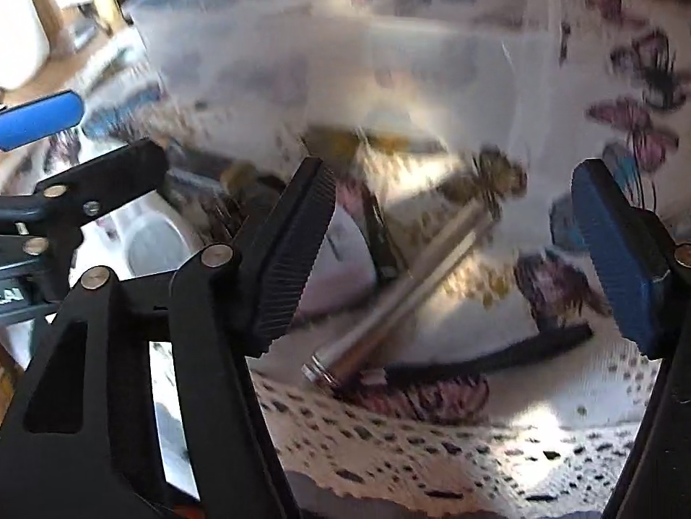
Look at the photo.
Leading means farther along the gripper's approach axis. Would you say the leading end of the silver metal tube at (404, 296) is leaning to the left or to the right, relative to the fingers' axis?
to the right
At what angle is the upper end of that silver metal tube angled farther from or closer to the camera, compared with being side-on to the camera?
16° farther from the camera
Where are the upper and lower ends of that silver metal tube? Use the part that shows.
(487, 200) and (316, 386)
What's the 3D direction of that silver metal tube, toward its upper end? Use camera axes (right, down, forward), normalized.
x=0.69, y=-0.68, z=0.24
